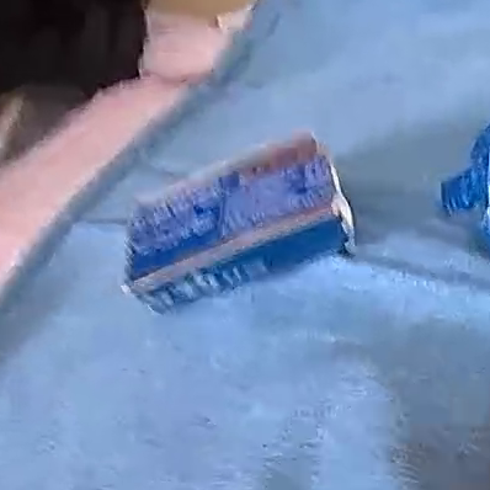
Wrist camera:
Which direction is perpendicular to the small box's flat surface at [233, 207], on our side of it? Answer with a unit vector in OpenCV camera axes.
(-0.41, -0.68, -0.61)
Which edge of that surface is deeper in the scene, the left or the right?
The left edge.
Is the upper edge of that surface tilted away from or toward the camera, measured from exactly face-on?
Away from the camera.
